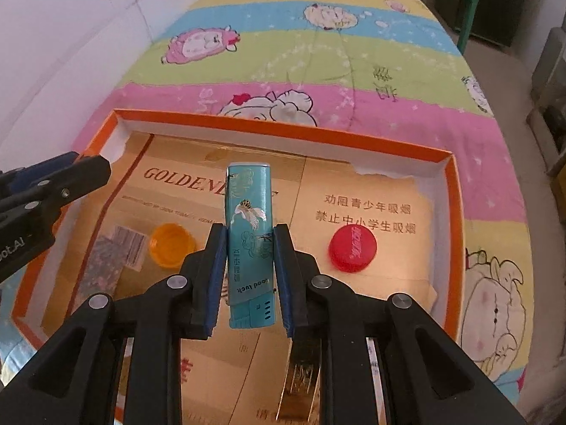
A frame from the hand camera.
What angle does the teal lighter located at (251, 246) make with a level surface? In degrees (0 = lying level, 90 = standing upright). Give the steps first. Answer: Ends: upper (250, 162); lower (251, 329)
Axis, lower to upper (right, down, forward): x=-0.04, y=-0.97, z=0.24
Up: x=-0.04, y=-0.43, z=-0.90
Result: 12°
